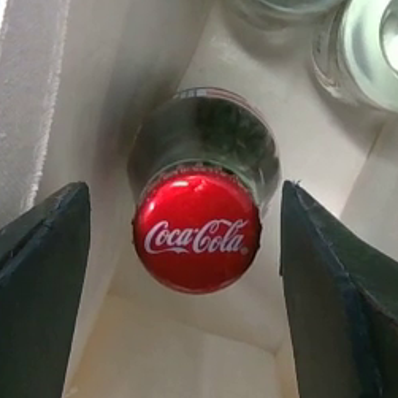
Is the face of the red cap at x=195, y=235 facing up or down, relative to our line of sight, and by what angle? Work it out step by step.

Normal (right, down, forward): [-0.01, 0.16, -0.99]
Result: Down by 13 degrees.

